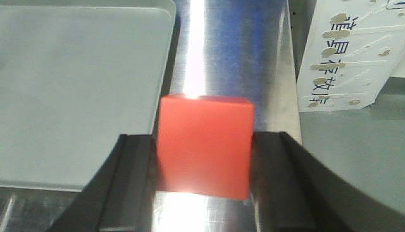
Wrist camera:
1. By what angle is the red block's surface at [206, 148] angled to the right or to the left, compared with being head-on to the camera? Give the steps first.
Normal (right, down, forward): [-0.07, 0.16, -0.98]
Result: 3 degrees left.
